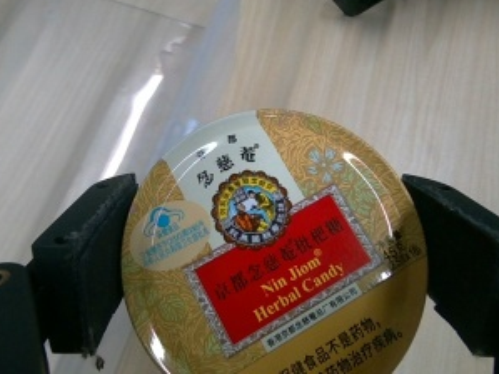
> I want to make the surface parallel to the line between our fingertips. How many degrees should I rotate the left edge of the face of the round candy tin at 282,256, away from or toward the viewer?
turn it away from the viewer by 1 degree
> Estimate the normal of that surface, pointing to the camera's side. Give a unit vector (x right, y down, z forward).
[0.06, -0.12, -0.99]
